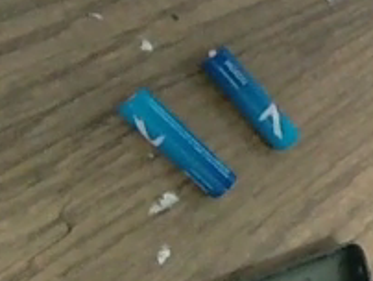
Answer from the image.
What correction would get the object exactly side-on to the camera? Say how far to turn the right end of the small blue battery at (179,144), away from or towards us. turn it towards us by 13 degrees
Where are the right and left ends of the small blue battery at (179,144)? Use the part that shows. (228,188) and (128,98)
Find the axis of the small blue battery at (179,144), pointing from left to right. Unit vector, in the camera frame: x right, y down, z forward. (0.68, 0.70, 0.22)
